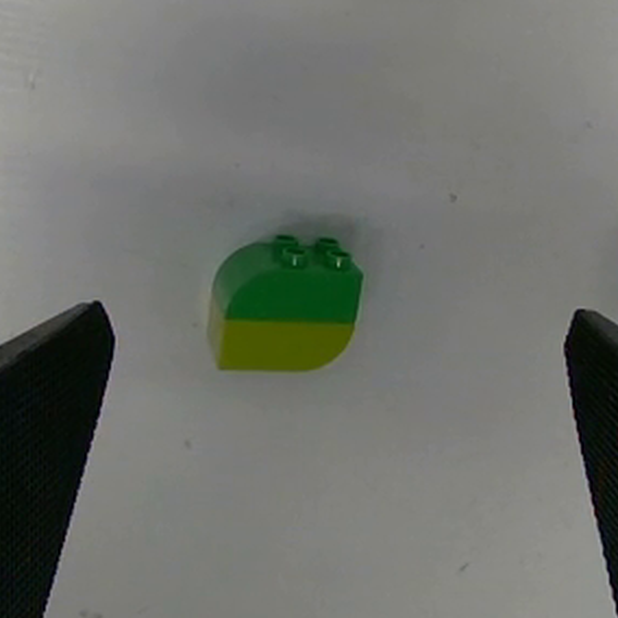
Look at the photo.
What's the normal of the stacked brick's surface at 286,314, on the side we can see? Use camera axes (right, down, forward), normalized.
(0.23, 0.35, -0.91)

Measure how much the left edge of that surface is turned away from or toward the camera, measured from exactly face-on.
13 deg toward the camera.

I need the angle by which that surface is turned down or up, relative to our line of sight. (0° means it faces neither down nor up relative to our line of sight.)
22 deg down.

